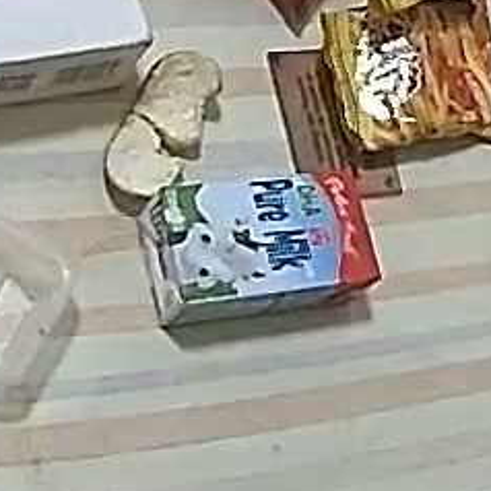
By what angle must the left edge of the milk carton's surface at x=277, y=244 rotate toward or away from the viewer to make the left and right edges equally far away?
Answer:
Turn it 24 degrees away from the viewer
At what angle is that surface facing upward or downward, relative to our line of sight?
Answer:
18 degrees up
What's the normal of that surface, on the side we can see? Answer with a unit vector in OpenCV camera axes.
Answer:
(0.37, -0.28, -0.89)
